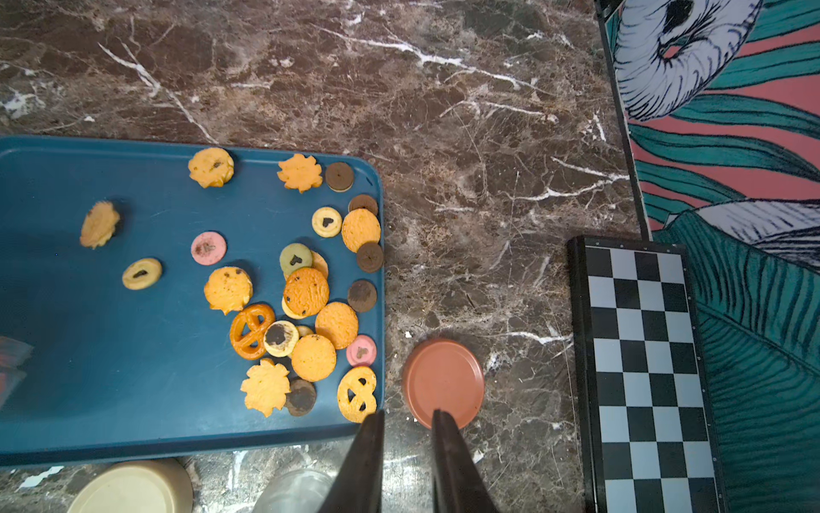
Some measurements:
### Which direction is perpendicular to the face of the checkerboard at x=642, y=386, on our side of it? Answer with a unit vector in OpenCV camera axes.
[0.16, -0.24, -0.96]

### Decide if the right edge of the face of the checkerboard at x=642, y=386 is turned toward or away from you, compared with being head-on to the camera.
Away

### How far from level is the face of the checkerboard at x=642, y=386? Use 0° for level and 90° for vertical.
1 degree

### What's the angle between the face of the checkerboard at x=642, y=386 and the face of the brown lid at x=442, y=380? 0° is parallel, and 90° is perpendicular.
1 degree

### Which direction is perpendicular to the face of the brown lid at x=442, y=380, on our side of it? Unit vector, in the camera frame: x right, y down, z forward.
[0.14, -0.25, -0.96]

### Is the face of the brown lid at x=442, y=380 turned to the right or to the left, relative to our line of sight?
Right

